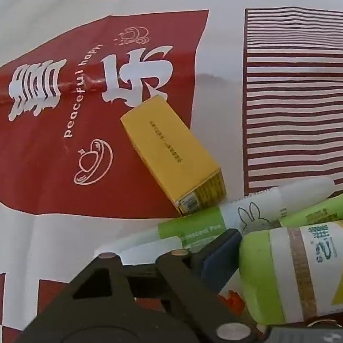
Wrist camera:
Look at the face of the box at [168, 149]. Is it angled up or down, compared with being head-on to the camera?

up

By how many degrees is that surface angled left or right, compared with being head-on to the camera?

left by 18°

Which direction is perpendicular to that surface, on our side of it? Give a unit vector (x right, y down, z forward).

(-0.27, -0.46, -0.85)

